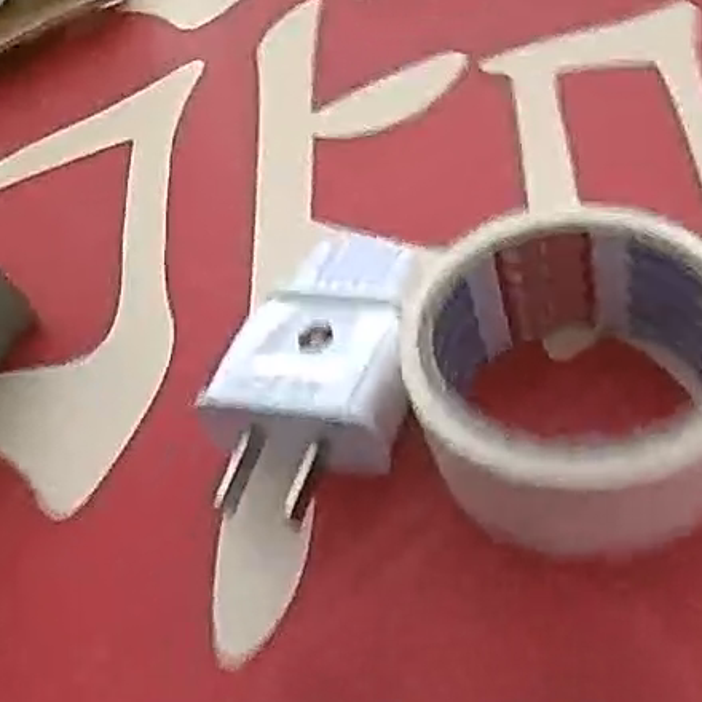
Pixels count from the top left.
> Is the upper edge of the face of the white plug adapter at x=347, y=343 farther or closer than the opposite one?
farther
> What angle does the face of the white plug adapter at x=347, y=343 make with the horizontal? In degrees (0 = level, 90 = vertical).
8°
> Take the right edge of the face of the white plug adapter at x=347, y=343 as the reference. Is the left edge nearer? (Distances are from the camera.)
no
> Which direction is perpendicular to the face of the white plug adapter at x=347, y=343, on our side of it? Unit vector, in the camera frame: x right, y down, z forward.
x=-0.22, y=-0.66, z=-0.71
